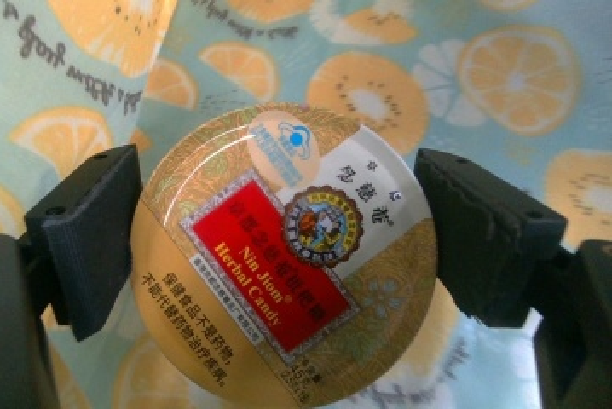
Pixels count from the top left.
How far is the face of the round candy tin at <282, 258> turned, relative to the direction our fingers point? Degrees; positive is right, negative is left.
-2
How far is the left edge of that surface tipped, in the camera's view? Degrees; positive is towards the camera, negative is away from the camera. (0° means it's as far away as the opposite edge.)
3
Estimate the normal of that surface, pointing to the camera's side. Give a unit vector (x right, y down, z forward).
x=0.12, y=0.03, z=-0.99
